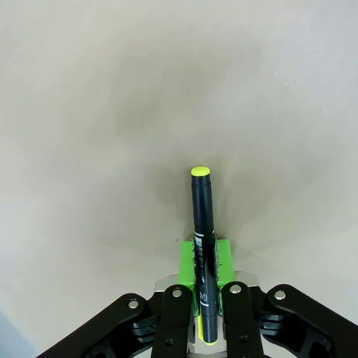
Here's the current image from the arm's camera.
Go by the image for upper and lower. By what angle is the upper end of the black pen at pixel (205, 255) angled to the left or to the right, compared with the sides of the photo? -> 4° left.
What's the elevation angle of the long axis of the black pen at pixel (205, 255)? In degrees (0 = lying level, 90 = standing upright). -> 17°.
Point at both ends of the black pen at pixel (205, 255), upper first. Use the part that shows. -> (199, 166) and (210, 343)
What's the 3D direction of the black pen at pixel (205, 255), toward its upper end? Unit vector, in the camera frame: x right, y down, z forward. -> [-0.08, -1.00, -0.05]
